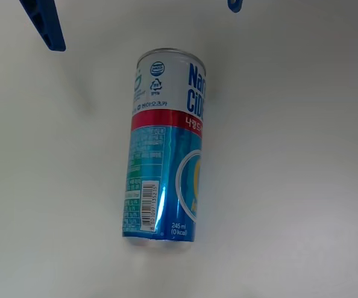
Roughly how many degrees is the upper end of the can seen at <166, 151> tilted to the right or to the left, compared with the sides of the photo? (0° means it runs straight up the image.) to the right by 3 degrees
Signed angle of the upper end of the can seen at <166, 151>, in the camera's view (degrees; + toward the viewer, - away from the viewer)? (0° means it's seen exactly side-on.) -18
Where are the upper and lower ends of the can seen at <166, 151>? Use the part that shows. <172, 48> and <162, 240>
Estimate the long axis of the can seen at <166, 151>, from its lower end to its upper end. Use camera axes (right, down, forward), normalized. (0.05, -0.95, 0.30)
